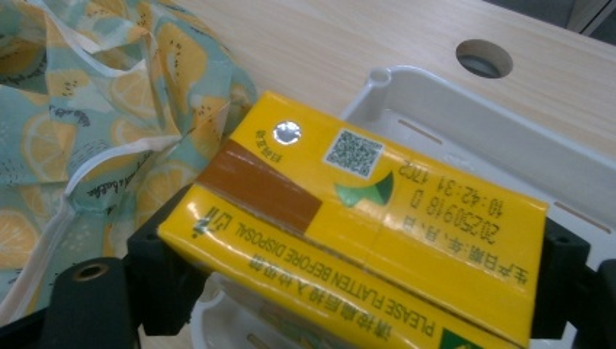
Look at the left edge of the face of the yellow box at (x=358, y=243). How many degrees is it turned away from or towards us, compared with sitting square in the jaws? 0°
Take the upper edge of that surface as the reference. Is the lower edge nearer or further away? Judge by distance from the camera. nearer
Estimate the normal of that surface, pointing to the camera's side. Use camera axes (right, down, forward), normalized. x=0.01, y=-0.47, z=-0.88
